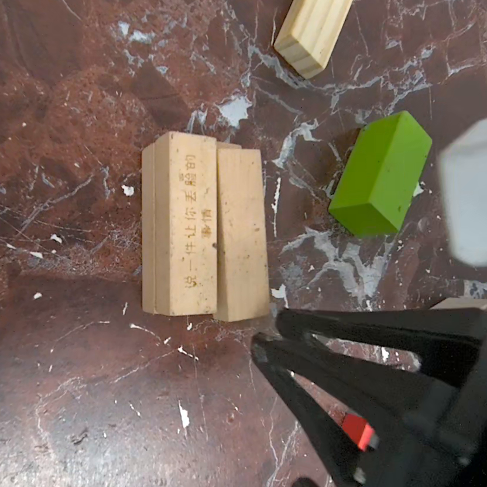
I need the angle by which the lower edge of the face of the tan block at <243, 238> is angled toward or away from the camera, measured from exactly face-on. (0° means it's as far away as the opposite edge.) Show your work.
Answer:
Normal (right, down, forward): (0.61, -0.06, -0.79)
Result: 5° toward the camera
